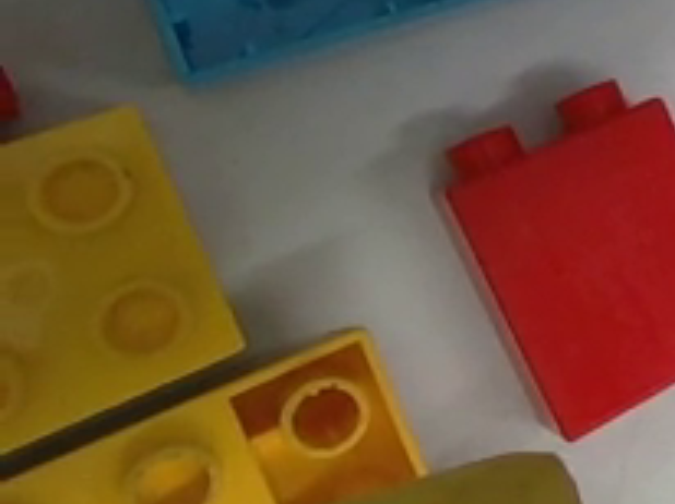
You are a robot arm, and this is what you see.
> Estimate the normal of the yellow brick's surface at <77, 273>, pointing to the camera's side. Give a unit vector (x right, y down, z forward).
x=0.10, y=0.03, z=-0.99
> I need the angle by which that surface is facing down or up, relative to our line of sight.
2° down
